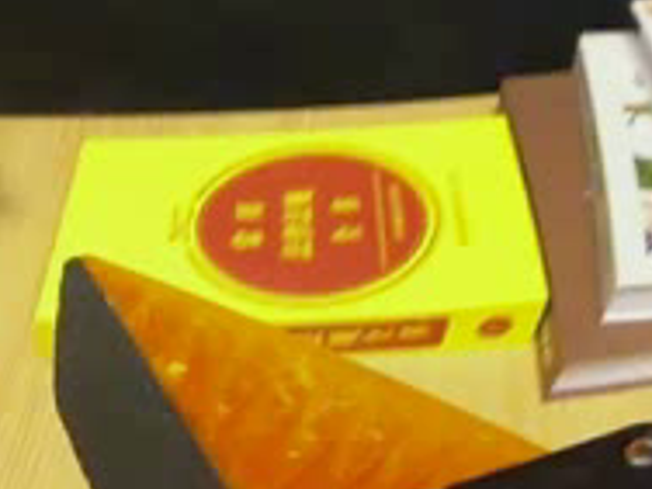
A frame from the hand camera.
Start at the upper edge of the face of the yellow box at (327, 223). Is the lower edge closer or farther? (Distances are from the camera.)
closer
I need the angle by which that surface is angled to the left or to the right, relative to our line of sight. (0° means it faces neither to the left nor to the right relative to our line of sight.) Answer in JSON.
{"direction": "right", "degrees": 3}
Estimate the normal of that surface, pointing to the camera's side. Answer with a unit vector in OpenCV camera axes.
(0.04, -0.67, -0.74)
